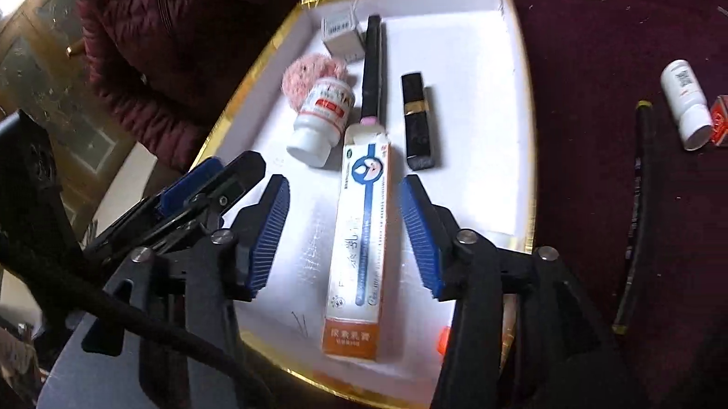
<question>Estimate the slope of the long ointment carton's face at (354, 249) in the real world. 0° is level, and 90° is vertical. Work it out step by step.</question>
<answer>Normal (right, down, forward): (-0.37, -0.37, -0.85)
Up: (-0.32, -0.36, -0.88)
Result: 3°</answer>
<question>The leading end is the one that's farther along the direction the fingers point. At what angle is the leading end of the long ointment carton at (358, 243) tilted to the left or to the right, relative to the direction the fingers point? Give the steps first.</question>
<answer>Ends: upper (366, 125); lower (347, 358)
Axis, lower to upper (right, down, forward): (0.06, -0.92, 0.38)
Fingers: (-0.07, -0.55, 0.83)
Result: right by 7°</answer>
